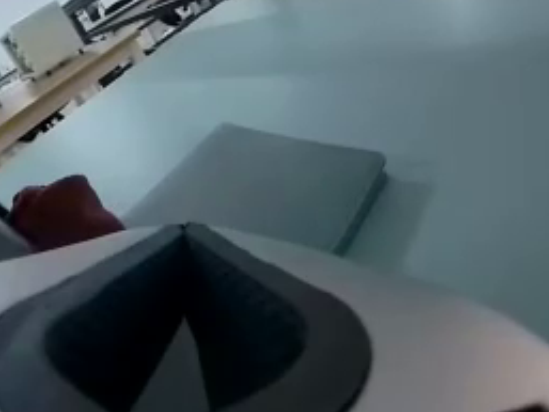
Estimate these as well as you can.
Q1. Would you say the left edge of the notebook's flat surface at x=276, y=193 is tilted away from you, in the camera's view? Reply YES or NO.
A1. YES

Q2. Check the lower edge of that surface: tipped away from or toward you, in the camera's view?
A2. toward me

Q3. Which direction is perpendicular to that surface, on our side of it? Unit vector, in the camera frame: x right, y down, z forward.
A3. x=-0.30, y=-0.62, z=-0.73

